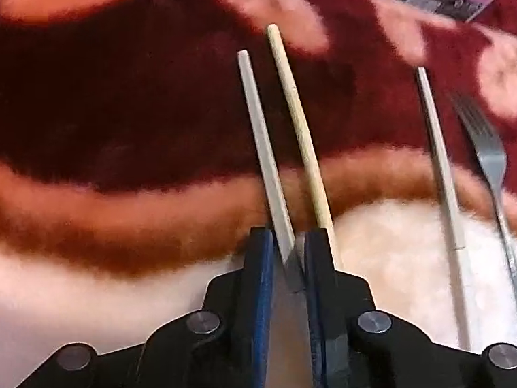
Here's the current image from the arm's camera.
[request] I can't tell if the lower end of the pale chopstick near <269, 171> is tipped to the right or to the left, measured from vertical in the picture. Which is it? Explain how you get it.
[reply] Ends: lower <297, 292>; upper <242, 50>
Result: to the right
